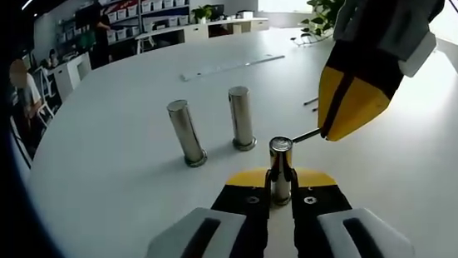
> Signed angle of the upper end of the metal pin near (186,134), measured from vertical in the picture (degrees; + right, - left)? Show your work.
Ends: upper (176,100); lower (198,166)
Result: -18
